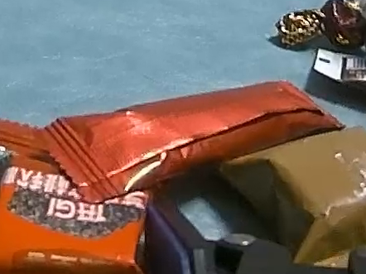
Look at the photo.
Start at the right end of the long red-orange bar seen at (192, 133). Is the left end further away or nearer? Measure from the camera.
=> Nearer.
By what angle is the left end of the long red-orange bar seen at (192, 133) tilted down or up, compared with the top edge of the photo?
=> Down by 15°.
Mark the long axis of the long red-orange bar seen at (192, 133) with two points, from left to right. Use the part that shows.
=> (48, 168) and (334, 93)
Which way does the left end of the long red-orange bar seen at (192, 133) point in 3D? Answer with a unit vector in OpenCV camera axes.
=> (-0.77, 0.20, -0.61)
